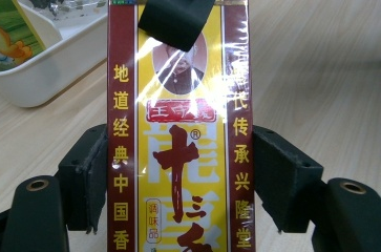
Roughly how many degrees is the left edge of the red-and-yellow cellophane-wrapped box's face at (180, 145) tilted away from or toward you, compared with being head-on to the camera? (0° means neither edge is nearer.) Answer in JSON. {"direction": "toward", "degrees": 8}
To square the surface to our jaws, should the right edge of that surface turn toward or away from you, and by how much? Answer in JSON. {"turn": "toward", "degrees": 2}
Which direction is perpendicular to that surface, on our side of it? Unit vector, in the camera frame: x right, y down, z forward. (0.17, -0.20, -0.96)
